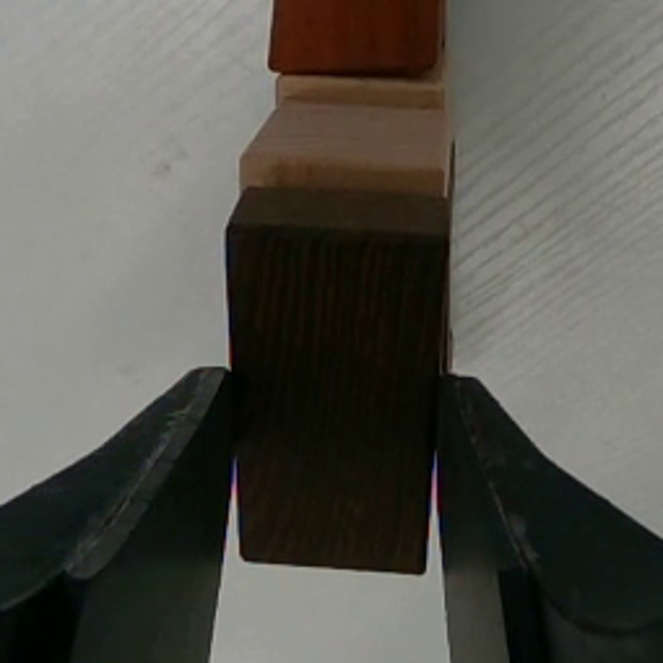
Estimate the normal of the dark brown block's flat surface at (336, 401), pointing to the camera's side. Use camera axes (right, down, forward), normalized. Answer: (-0.15, 0.45, -0.88)
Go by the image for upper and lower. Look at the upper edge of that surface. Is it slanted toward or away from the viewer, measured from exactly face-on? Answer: Toward.
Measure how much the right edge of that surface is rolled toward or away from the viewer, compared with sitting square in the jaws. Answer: Toward by 6 deg.
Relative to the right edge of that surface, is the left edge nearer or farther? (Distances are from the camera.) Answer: Farther.
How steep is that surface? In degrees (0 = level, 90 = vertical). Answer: 1 deg.
